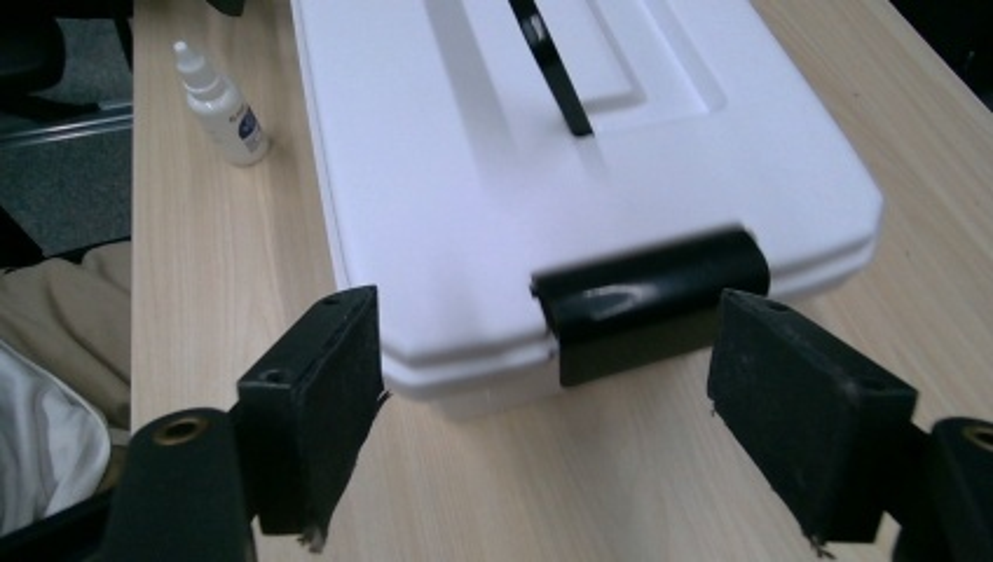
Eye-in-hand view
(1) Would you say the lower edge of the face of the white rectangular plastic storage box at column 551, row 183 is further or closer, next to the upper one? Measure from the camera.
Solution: Closer.
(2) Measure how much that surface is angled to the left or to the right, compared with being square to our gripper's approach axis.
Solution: To the right by 1°.
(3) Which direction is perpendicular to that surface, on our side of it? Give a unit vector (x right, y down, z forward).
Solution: [0.02, -0.41, -0.91]
